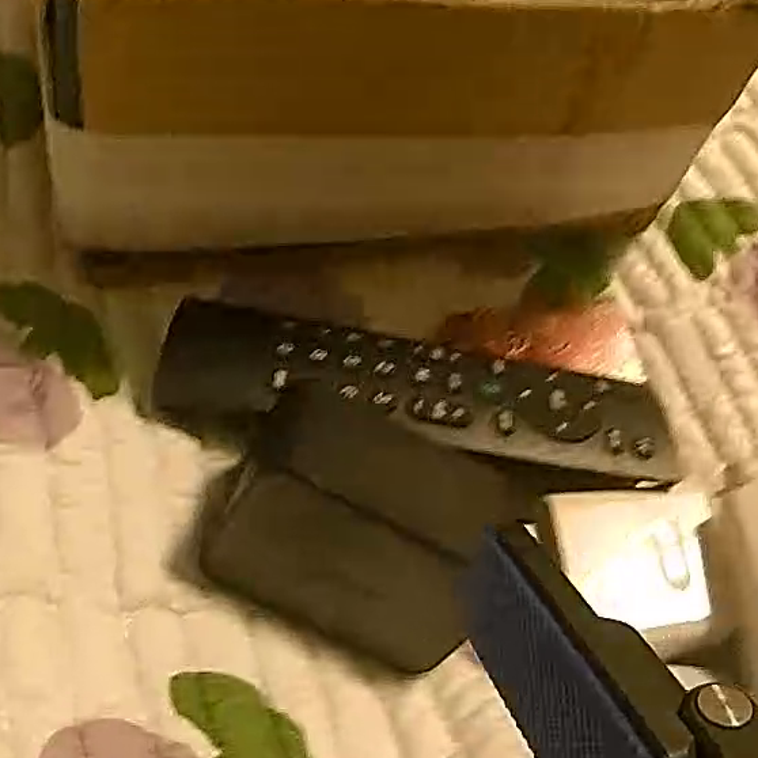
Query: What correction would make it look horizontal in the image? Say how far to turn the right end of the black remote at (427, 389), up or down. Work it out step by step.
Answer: Ends: right (685, 447); left (165, 328)
Result: turn it 13° up
